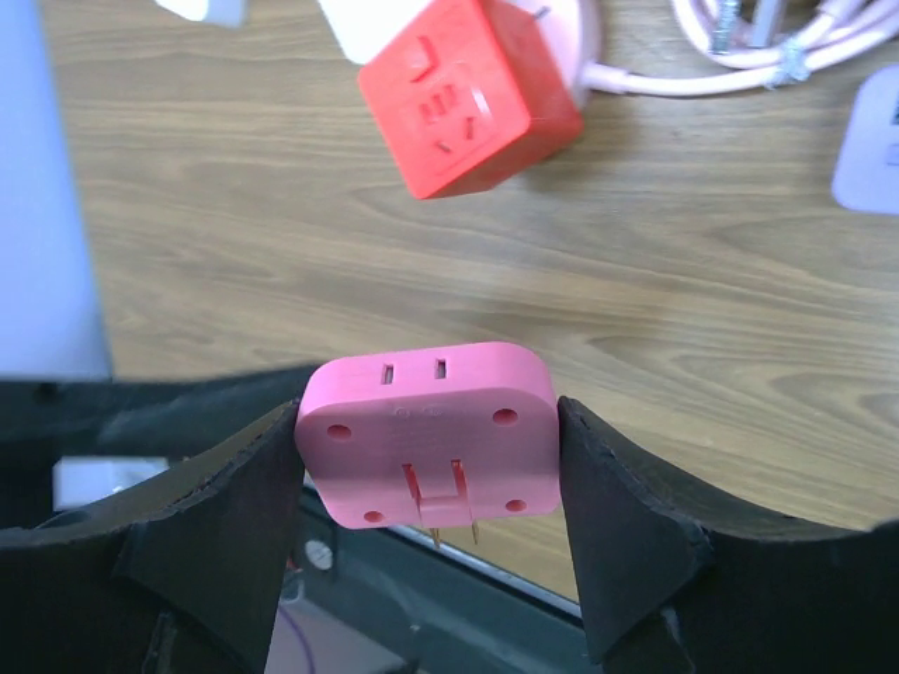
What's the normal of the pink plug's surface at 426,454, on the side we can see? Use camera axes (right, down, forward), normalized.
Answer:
x=-0.02, y=0.62, z=-0.78
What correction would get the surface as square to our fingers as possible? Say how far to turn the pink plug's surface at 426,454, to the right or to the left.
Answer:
Turn it 1 degree right.
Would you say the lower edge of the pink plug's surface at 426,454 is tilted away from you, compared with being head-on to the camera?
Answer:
Yes.
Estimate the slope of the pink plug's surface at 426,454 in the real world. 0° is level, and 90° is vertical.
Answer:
35 degrees.
